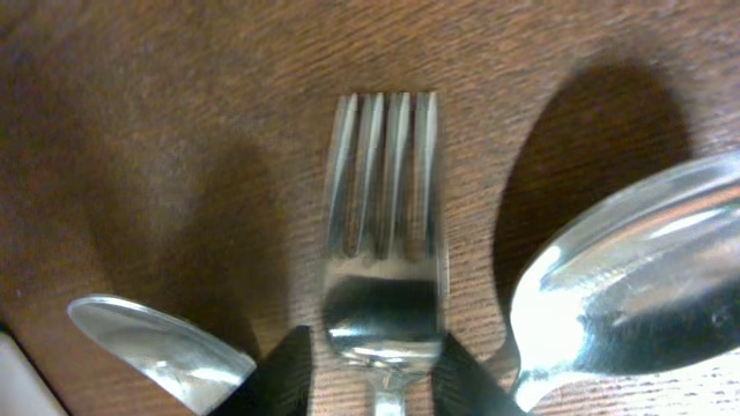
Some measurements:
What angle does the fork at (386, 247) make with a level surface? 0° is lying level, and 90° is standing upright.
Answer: 10 deg
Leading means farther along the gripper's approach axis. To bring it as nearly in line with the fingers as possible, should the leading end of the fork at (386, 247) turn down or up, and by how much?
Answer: turn it down by 73 deg
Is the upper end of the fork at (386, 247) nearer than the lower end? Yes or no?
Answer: yes
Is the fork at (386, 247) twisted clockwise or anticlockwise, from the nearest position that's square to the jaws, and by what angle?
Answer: anticlockwise by 3 deg
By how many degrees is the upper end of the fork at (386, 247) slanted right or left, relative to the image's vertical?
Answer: left by 2 deg
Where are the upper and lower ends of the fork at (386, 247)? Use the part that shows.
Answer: (379, 94) and (393, 415)
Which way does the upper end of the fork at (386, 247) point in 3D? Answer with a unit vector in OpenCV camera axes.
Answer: [-0.05, -0.99, -0.14]
